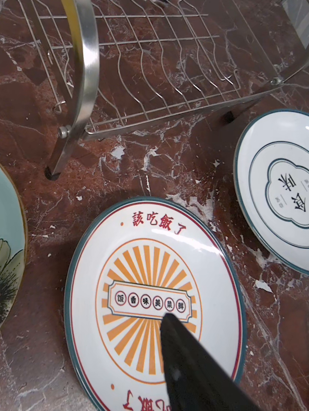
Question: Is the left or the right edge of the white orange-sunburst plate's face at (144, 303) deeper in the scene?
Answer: Right.

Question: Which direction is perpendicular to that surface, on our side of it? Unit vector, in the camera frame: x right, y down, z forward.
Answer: [0.57, -0.26, -0.78]

